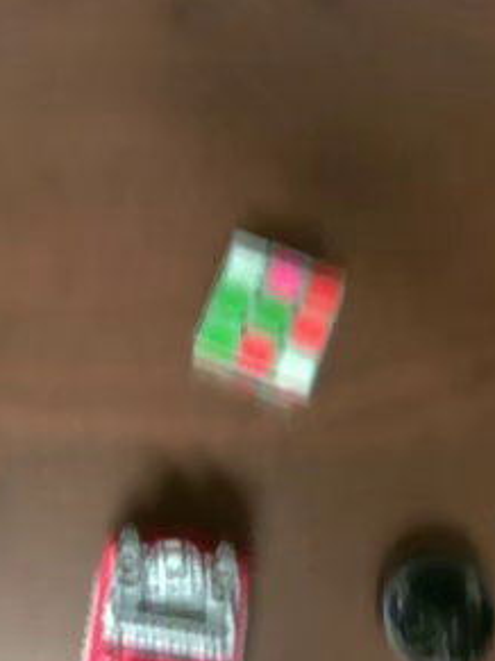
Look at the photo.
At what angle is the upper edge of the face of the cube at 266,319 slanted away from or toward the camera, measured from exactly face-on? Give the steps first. Normal (right, down, forward): [0.08, -0.18, -0.98]
Result: 11 degrees away.
